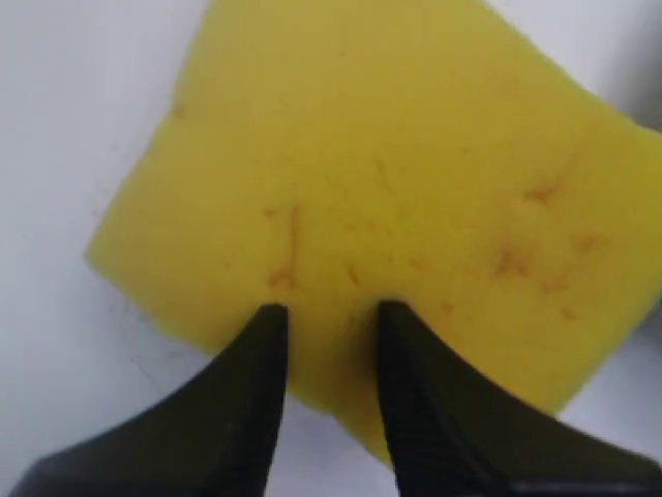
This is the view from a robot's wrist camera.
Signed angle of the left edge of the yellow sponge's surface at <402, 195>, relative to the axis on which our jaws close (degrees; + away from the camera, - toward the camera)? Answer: 1
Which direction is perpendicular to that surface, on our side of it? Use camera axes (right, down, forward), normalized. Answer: [-0.01, 0.22, -0.98]
